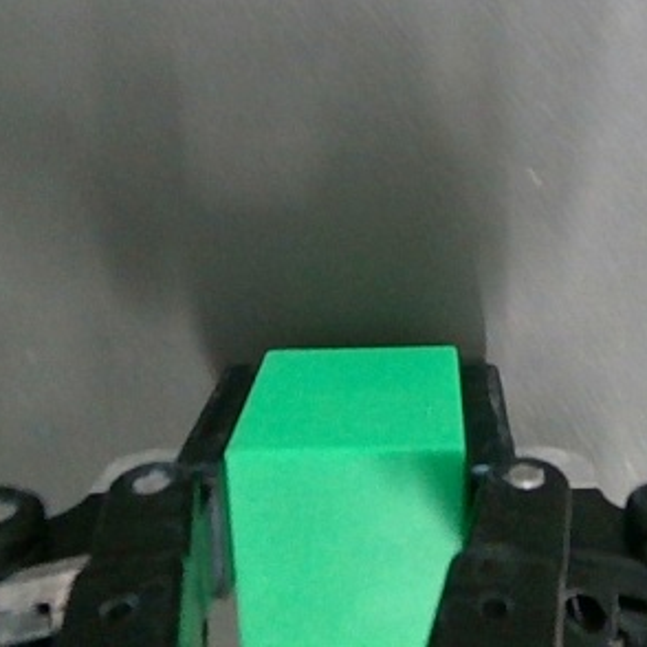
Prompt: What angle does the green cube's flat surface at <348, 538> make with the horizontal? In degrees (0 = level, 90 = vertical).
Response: 3°.

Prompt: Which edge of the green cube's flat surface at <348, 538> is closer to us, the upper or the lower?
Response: Upper.

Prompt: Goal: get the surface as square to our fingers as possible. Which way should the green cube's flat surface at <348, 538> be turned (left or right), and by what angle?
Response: Turn it 1° left.

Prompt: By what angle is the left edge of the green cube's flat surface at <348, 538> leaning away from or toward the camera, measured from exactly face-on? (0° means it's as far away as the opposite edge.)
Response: 3° away.

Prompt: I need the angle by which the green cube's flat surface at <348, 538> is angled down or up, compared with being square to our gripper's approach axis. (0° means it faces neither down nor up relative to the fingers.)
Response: 4° down.

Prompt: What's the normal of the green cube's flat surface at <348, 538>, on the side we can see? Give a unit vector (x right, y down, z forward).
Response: (-0.08, 0.36, -0.93)

